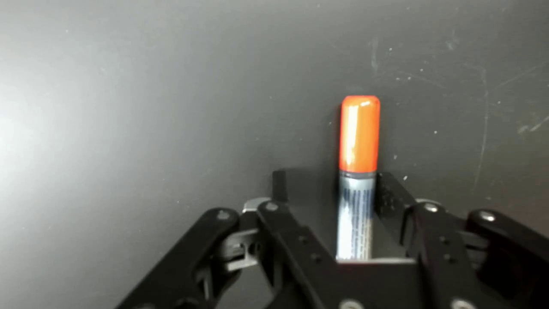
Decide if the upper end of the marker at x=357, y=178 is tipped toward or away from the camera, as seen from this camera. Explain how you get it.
Ends: upper x=362, y=95; lower x=352, y=263
Axis, lower to upper (right, down, forward): [-0.01, -0.97, -0.24]
Result: Toward the camera.
